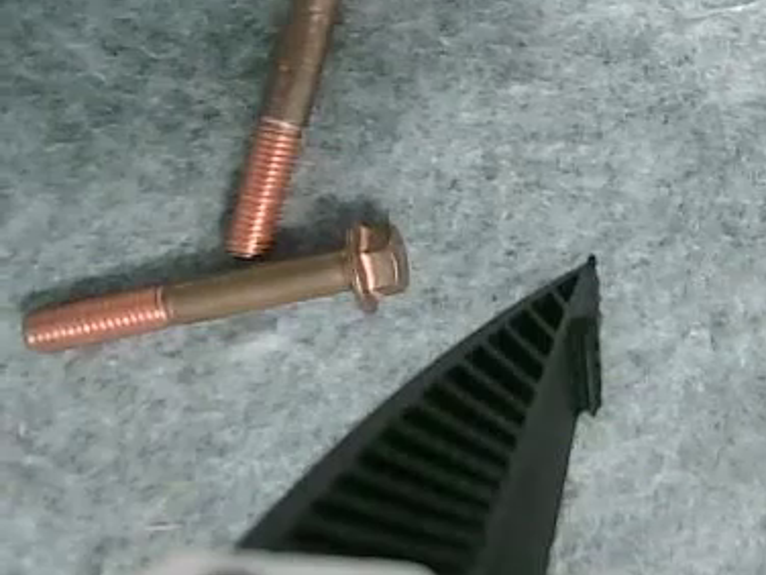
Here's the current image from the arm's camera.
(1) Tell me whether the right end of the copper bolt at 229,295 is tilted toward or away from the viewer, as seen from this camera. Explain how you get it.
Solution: Ends: right 406,260; left 23,334
Axis, left to right (right, down, forward): [0.96, -0.17, -0.22]
Result: Toward the viewer
